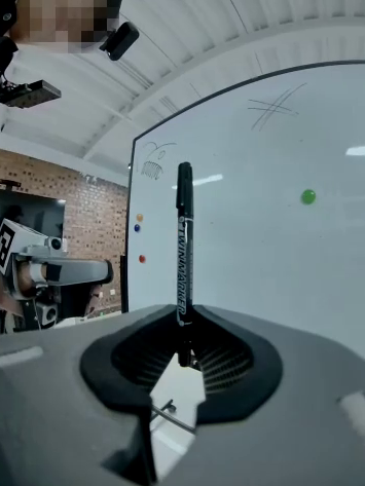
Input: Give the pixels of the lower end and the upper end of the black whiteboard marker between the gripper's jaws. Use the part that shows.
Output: (x=184, y=366) and (x=185, y=162)
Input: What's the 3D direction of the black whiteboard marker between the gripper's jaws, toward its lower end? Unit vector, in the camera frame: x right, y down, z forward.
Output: [-0.01, 0.99, -0.13]
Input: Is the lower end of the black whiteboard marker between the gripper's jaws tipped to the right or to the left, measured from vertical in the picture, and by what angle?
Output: 0°.
